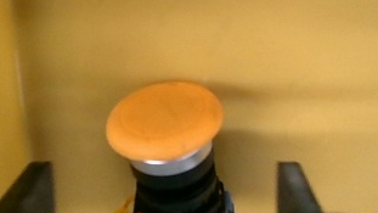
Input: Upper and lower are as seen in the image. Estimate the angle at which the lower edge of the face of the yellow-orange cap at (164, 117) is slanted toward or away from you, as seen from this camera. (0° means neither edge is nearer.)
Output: toward by 45 deg
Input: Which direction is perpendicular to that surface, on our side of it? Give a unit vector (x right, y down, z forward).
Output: (-0.07, -0.72, -0.69)
